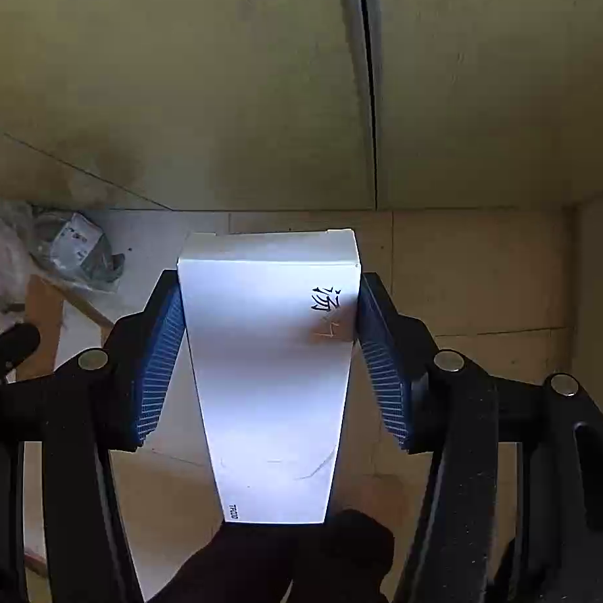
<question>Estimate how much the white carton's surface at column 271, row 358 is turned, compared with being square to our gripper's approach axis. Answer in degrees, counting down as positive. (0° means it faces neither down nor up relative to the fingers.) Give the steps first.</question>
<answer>Normal (right, down, forward): (0.06, 0.52, -0.85)
Fingers: (-0.08, -0.52, 0.85)
Result: 0</answer>
